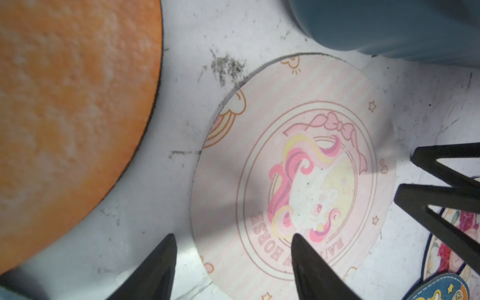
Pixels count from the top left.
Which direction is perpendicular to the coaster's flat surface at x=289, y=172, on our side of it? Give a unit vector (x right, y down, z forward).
x=0.34, y=0.14, z=-0.93
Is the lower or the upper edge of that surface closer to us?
Upper.
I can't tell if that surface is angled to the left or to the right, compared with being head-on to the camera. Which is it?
Right.
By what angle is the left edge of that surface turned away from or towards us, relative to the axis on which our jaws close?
Towards by 19 degrees.
